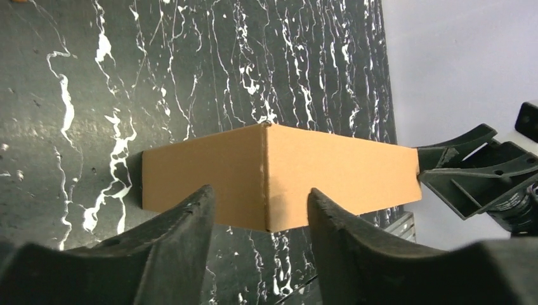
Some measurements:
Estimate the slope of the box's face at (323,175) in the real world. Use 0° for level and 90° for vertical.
1 degree.

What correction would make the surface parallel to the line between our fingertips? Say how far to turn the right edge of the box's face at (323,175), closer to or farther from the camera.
Turn it 43 degrees closer to the camera.

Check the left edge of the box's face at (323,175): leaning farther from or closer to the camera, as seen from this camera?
Closer.

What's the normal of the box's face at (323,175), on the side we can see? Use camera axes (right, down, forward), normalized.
[0.70, -0.09, -0.71]

